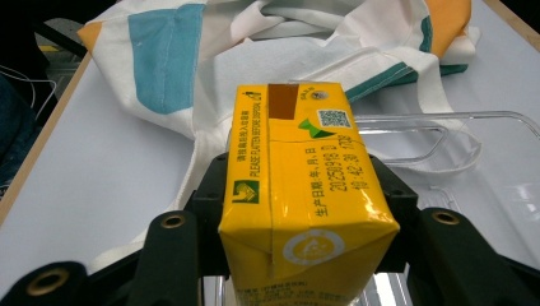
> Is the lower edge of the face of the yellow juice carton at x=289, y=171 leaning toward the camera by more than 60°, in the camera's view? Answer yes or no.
no
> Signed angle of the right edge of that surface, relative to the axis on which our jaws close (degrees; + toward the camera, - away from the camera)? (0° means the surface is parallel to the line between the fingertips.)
0
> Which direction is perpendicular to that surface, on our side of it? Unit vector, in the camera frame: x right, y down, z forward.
(0.01, -0.75, -0.66)
